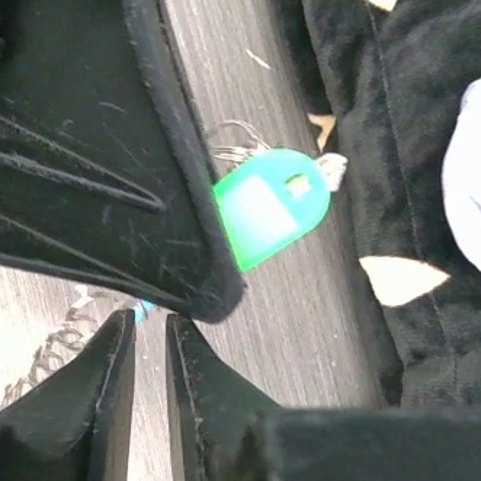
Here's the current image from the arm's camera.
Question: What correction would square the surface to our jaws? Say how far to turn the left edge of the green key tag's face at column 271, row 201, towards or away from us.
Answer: turn it towards us by 3 degrees

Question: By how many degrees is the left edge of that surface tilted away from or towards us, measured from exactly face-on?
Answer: towards by 8 degrees

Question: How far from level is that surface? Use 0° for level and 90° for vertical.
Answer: 41 degrees

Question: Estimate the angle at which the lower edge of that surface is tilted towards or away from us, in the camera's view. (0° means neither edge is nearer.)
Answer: away by 25 degrees

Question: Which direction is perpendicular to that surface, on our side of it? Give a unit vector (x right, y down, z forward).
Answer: [0.08, 0.49, -0.87]

